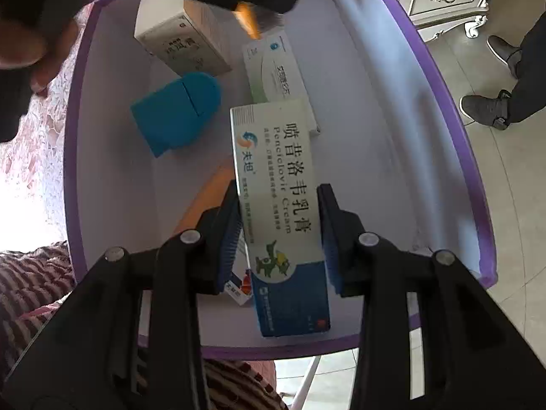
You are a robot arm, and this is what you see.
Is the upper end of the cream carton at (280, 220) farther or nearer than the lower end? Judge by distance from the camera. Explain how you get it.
Ends: upper (268, 102); lower (294, 335)
Axis, lower to upper (right, down, forward): (-0.10, -0.99, -0.09)
Result: Nearer
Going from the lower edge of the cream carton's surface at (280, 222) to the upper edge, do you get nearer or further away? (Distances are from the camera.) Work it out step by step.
Normal (right, down, forward): (-0.09, 0.10, -0.99)
Result: Nearer
